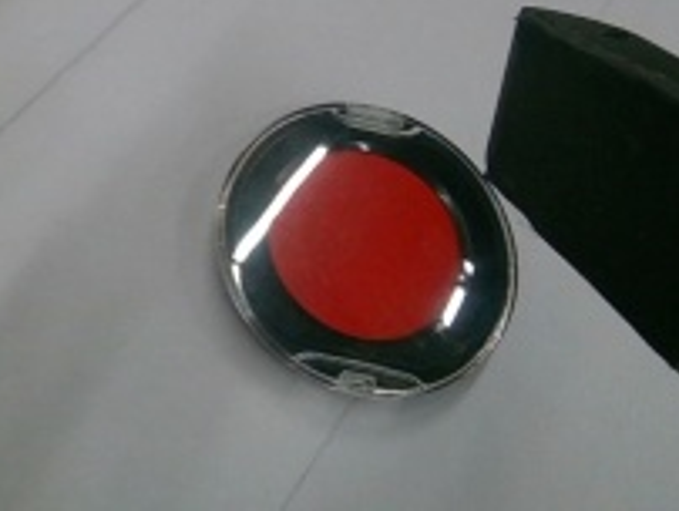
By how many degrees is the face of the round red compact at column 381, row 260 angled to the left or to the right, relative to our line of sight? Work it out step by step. Normal (right, down, forward): x=0.27, y=-0.28, z=-0.92
Result: 19° right
